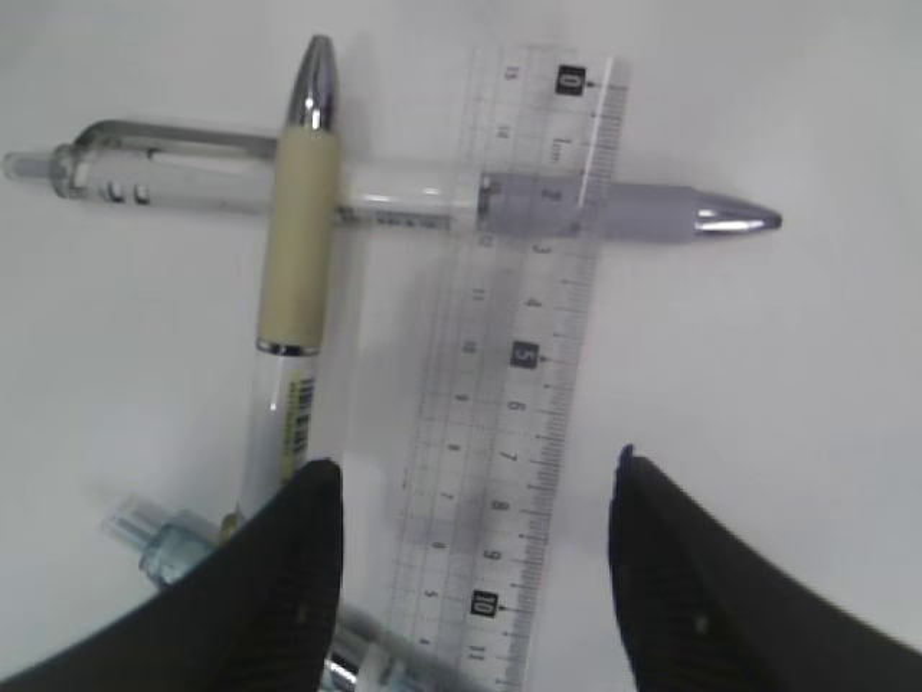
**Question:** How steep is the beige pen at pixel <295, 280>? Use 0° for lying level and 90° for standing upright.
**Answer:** 2°

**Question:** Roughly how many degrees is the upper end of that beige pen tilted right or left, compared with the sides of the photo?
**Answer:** right by 6°

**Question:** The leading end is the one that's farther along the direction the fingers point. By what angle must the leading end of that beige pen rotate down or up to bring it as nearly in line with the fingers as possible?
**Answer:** turn it down by 74°

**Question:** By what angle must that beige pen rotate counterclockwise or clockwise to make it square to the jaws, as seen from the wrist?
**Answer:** turn it counterclockwise by 7°

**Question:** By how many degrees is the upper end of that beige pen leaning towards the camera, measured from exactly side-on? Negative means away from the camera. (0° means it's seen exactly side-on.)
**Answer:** 4

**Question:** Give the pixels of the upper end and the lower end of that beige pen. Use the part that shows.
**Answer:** <318, 35> and <271, 519>

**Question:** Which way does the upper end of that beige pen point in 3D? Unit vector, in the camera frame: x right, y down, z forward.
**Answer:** [0.12, -0.98, -0.13]

